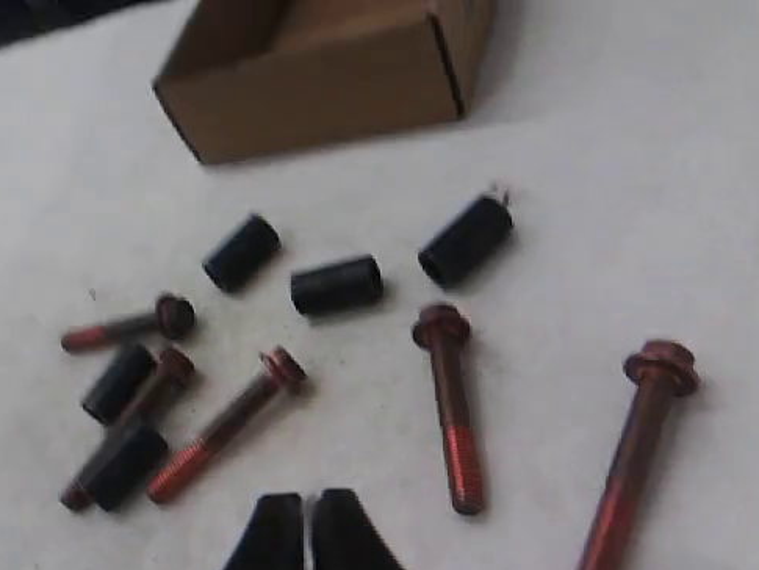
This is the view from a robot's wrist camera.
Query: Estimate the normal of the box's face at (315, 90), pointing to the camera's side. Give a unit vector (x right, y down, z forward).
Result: x=-0.19, y=0.77, z=-0.60
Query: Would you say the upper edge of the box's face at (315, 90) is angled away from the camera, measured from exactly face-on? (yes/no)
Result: no
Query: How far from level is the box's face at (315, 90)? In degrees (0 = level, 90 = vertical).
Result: 89 degrees
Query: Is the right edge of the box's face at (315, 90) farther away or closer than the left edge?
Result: closer
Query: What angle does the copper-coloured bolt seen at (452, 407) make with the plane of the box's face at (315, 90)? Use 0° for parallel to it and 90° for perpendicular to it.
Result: 74 degrees
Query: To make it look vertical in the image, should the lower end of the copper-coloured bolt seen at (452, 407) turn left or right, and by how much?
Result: turn it left by 9 degrees
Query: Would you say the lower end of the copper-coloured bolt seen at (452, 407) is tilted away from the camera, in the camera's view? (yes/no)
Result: no
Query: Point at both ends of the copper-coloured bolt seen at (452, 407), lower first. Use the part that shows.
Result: (468, 515) and (437, 304)
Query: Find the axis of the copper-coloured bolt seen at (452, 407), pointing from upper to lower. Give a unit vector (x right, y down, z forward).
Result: x=0.07, y=0.72, z=-0.69
